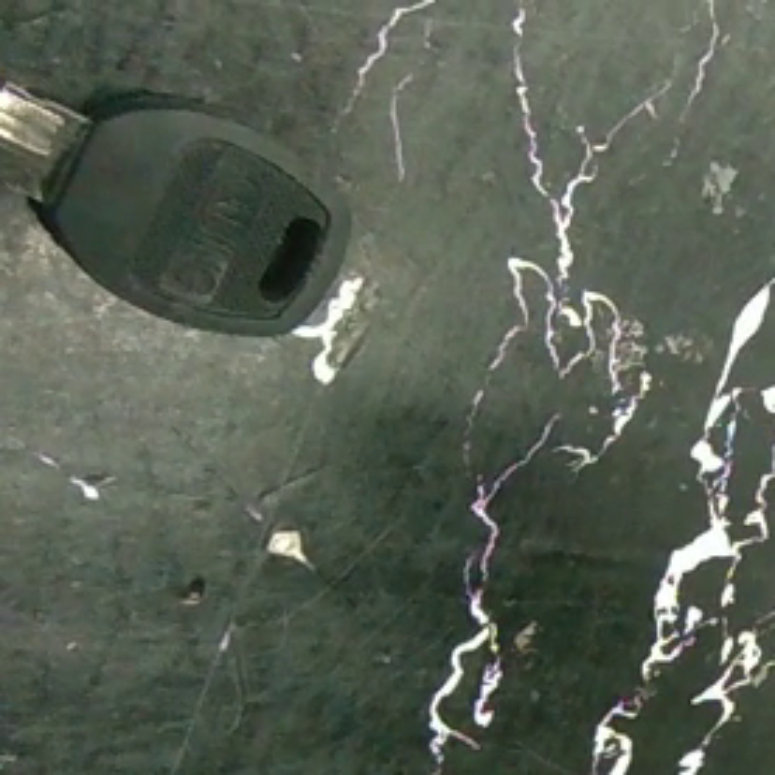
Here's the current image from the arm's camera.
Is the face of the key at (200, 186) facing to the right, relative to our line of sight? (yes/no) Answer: Yes
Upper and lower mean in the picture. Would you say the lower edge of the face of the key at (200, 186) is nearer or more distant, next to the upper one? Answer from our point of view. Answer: More distant
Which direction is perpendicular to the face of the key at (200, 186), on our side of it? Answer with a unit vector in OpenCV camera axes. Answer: (0.29, 0.39, -0.88)
